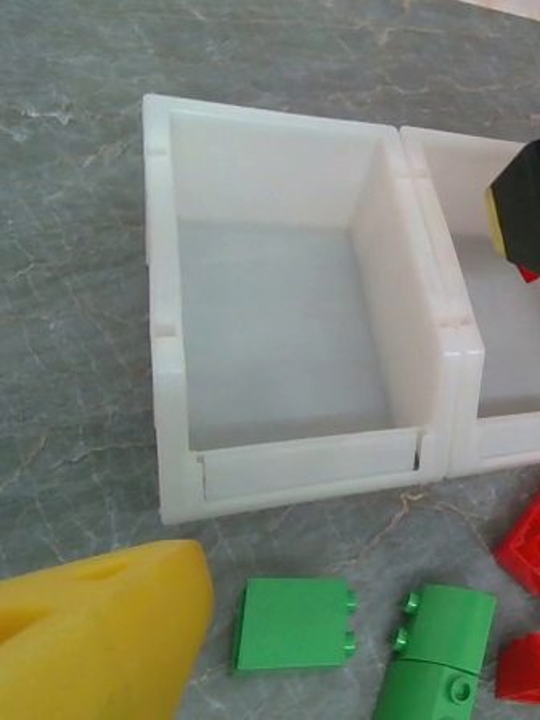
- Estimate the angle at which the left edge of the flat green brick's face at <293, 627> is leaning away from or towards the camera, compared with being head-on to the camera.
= Towards the camera by 7 deg.
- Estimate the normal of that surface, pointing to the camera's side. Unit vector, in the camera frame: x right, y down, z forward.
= (0.10, -0.47, -0.88)
